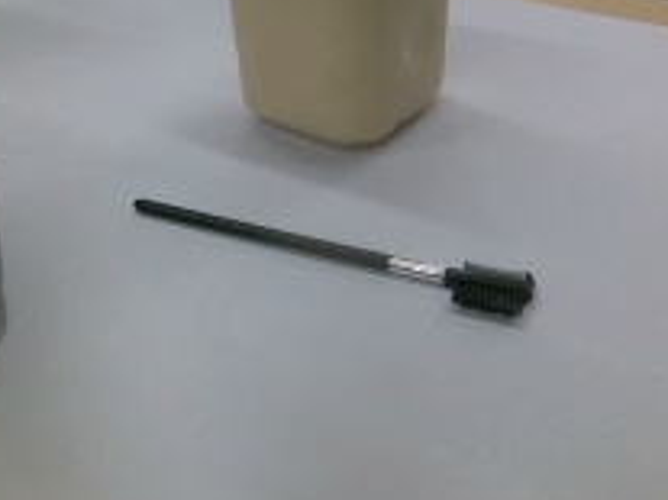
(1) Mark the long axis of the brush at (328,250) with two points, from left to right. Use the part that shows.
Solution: (134,203) and (532,298)
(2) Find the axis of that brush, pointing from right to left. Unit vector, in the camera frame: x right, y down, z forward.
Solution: x=-0.93, y=-0.21, z=0.31
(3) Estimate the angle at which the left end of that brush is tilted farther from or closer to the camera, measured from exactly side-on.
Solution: 20 deg farther from the camera
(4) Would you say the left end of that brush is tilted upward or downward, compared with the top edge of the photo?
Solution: upward
